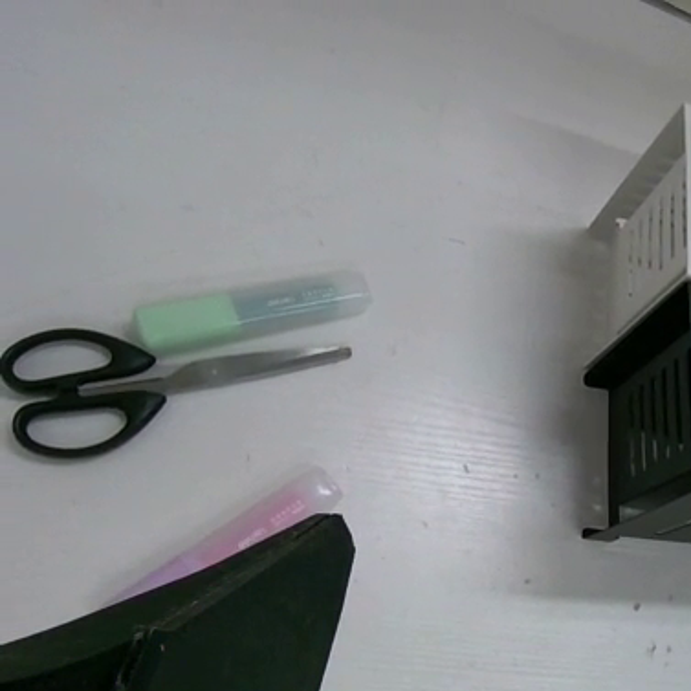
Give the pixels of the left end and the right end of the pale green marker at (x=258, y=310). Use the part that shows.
(x=137, y=334) and (x=368, y=289)
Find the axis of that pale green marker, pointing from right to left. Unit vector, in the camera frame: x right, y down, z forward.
x=-0.92, y=0.24, z=-0.32
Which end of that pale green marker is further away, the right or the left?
The right end.
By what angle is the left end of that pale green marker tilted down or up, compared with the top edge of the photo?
11° down.
